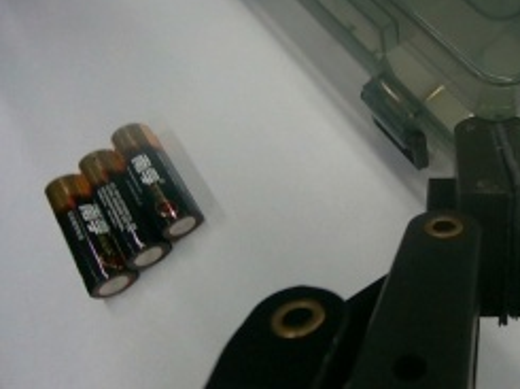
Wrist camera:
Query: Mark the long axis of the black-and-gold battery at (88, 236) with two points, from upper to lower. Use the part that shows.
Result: (61, 177) and (115, 294)
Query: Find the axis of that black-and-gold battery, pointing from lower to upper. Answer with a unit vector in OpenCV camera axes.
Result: [-0.47, -0.74, 0.47]
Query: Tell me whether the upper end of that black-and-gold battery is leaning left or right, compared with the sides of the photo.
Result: left
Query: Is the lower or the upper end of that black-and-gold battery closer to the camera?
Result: lower
